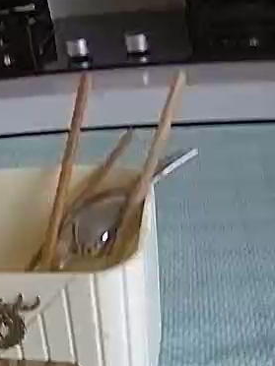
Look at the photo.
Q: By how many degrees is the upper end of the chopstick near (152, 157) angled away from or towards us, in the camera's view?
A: 3° away from us
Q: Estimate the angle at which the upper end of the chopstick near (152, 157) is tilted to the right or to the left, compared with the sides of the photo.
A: 20° to the right
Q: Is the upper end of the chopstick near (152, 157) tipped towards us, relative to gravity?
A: no
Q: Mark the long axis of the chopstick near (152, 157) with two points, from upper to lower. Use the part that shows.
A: (183, 70) and (119, 244)
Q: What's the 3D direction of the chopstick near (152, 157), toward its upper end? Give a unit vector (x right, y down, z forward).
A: [0.36, -0.93, 0.00]
